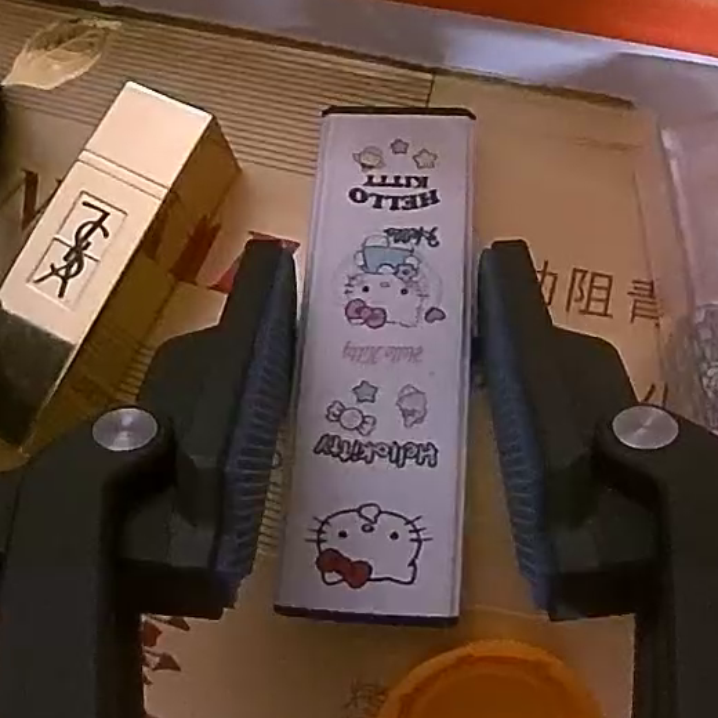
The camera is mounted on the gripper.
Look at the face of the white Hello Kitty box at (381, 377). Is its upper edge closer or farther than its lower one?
Farther
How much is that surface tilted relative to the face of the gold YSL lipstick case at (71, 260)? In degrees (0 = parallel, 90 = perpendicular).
3 degrees
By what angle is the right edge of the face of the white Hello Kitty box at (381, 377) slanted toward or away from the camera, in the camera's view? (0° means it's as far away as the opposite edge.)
3 degrees toward
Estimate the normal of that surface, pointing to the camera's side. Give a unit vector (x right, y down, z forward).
x=-0.08, y=-0.23, z=-0.97
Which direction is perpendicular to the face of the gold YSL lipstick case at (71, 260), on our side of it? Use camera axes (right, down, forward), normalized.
x=-0.07, y=-0.18, z=-0.98
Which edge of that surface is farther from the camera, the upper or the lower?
Upper
